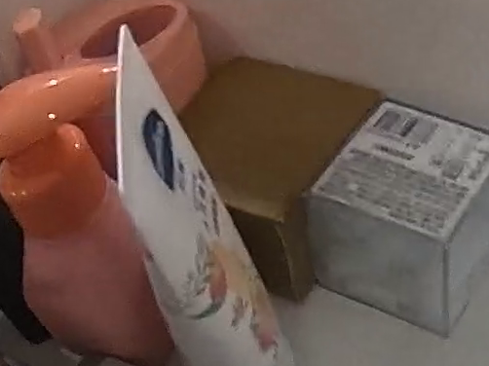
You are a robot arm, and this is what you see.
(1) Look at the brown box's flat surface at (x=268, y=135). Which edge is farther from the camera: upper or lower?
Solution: the upper edge
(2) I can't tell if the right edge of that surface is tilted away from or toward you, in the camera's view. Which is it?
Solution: toward me
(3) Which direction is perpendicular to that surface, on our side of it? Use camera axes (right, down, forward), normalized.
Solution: (-0.25, -0.64, -0.72)
